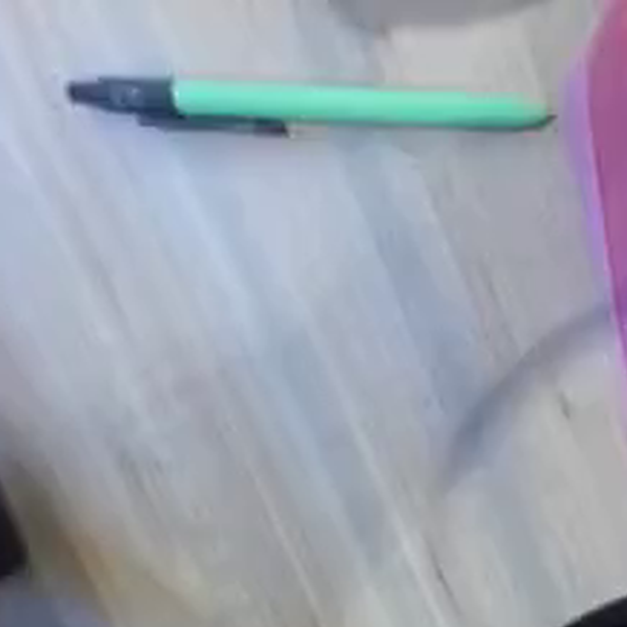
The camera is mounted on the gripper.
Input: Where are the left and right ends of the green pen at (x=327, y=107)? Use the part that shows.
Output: (x=69, y=101) and (x=550, y=112)
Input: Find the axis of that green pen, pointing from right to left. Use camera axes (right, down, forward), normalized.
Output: [-0.92, 0.01, 0.39]
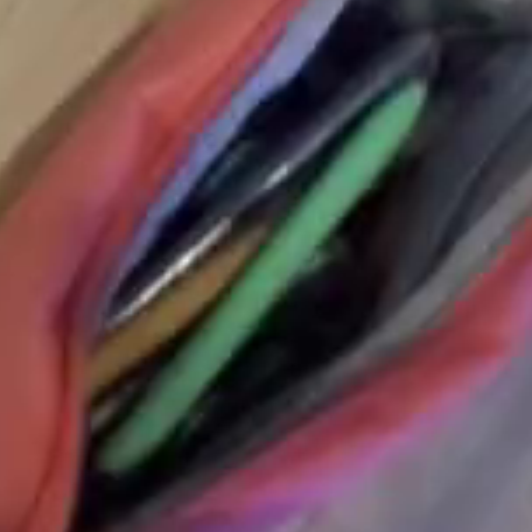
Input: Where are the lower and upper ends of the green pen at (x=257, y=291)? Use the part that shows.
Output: (x=110, y=474) and (x=425, y=82)
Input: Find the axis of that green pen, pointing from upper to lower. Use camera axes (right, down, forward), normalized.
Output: [-0.55, 0.76, -0.36]
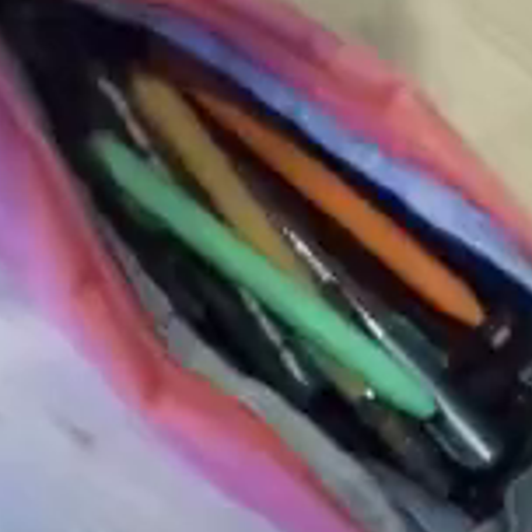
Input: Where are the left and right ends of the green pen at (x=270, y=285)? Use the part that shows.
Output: (x=88, y=143) and (x=435, y=414)
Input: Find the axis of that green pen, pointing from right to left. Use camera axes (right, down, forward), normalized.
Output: [-0.76, -0.59, 0.28]
